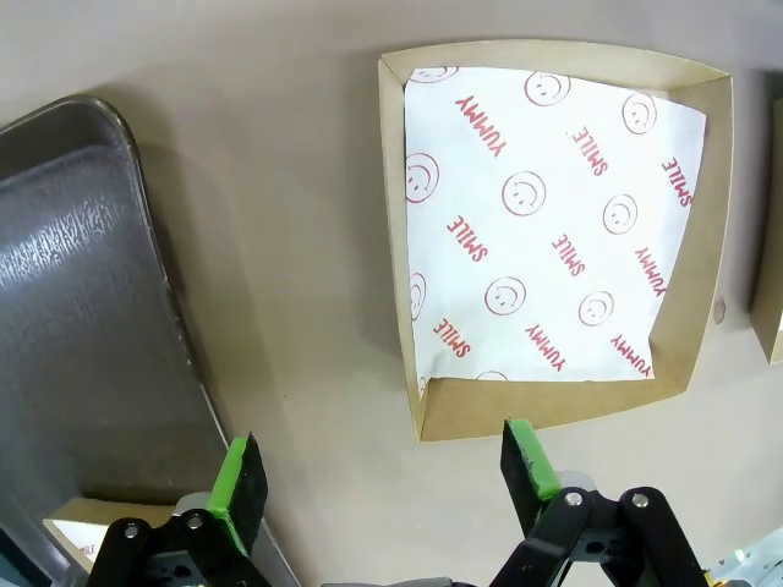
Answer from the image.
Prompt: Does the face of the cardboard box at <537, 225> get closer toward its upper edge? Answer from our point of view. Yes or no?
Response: yes

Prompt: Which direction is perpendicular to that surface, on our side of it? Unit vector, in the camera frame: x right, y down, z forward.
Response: x=0.04, y=0.42, z=-0.91

